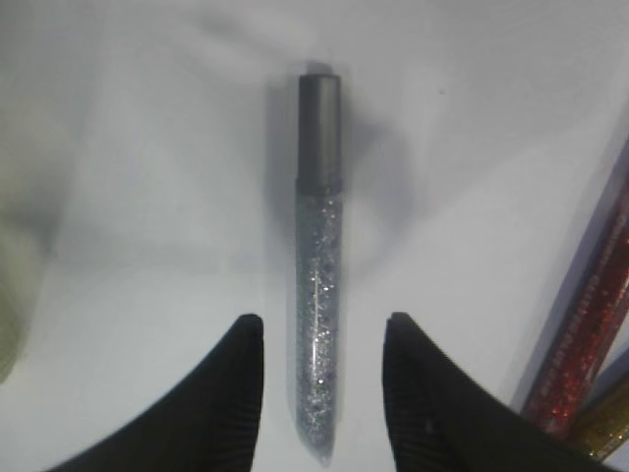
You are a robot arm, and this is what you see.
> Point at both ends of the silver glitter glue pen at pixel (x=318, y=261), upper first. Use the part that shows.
(x=321, y=74) and (x=314, y=464)
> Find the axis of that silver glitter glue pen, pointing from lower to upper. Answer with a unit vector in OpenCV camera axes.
[0.01, -0.92, -0.39]
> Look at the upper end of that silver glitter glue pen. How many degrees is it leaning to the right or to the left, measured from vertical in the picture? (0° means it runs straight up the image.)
right by 1°
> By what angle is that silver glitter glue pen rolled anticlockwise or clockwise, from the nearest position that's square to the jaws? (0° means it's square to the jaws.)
0°
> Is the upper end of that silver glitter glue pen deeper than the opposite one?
no
